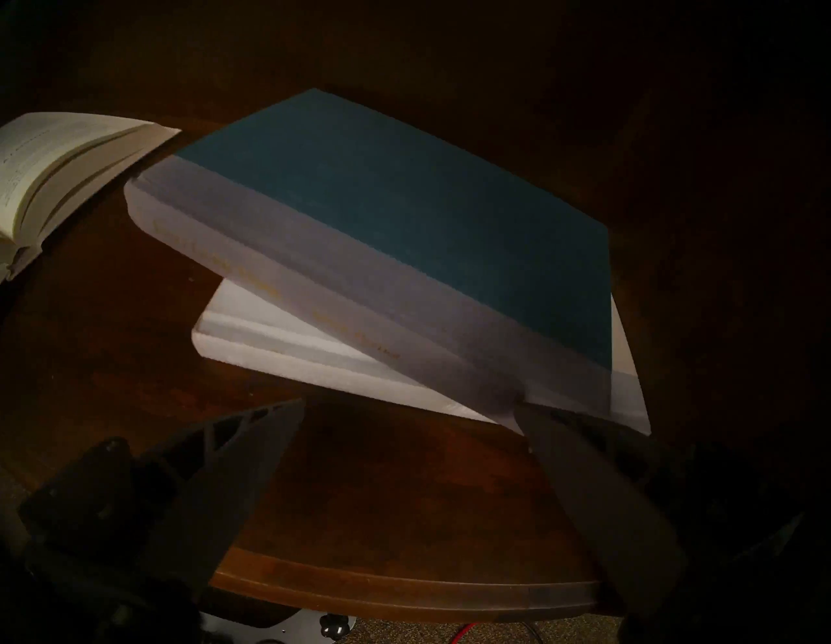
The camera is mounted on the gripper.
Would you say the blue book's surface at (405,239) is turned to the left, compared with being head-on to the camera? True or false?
false

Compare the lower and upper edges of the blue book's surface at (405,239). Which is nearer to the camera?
the lower edge

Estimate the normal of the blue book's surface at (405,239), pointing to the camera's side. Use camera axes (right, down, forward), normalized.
x=0.24, y=-0.52, z=-0.82

